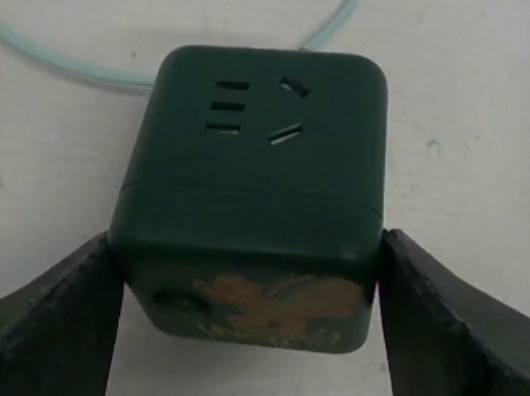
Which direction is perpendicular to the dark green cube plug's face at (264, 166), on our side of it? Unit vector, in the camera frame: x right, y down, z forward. [-0.05, -0.51, -0.86]
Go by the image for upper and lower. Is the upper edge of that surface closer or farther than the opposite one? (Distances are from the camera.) farther
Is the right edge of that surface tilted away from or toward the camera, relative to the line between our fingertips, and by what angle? toward by 2 degrees
